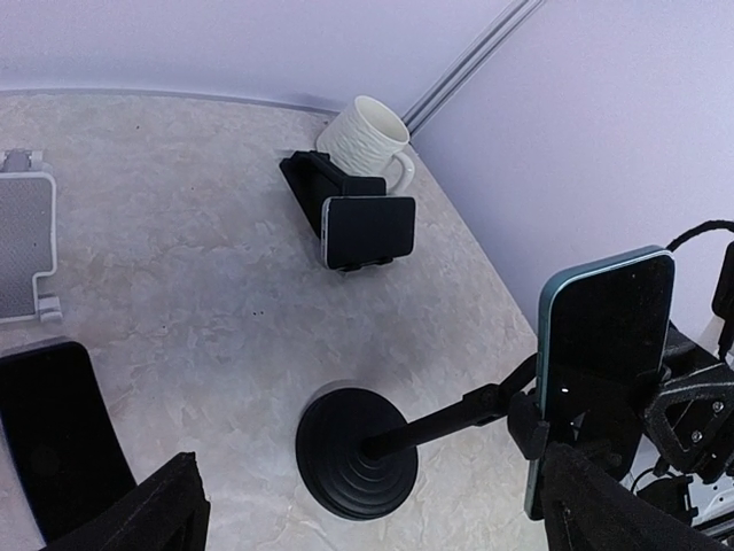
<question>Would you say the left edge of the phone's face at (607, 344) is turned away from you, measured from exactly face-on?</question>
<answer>no</answer>
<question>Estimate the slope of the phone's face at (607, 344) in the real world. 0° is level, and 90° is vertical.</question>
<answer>63°</answer>
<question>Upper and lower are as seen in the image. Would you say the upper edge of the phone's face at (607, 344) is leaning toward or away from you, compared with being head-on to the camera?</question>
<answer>toward</answer>
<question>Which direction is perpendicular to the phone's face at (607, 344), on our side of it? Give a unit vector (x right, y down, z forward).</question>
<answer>x=0.11, y=0.35, z=-0.93</answer>
